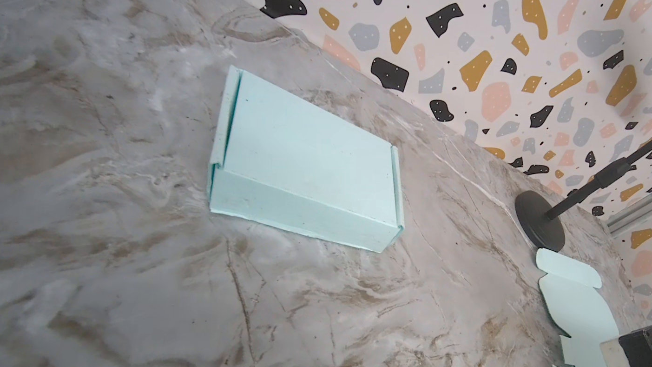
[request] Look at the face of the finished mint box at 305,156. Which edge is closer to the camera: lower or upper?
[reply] The lower edge
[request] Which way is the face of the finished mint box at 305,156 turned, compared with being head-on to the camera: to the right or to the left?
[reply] To the right
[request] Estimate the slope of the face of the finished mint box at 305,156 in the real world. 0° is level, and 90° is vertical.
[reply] 1 degree
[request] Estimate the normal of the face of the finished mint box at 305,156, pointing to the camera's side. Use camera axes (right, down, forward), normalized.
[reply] (0.37, -0.60, -0.71)
